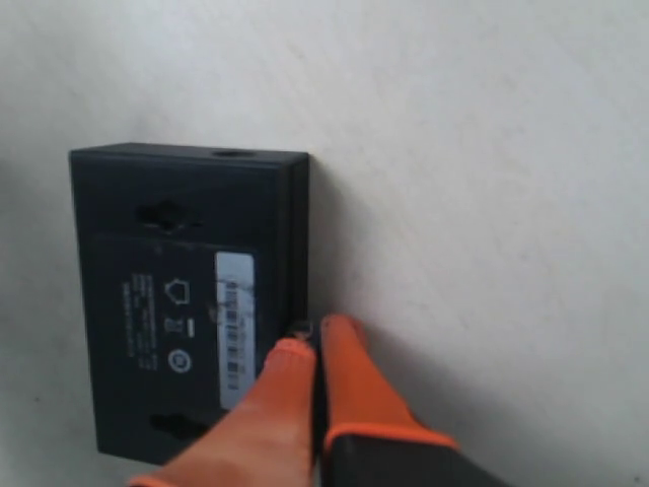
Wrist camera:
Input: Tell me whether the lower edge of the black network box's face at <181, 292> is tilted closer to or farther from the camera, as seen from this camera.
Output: farther
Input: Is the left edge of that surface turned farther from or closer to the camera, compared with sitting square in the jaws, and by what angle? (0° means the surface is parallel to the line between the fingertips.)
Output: farther by 12 degrees
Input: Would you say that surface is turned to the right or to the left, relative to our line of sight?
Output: left
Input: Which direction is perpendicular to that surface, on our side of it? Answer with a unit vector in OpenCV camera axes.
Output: [-0.19, 0.27, -0.94]
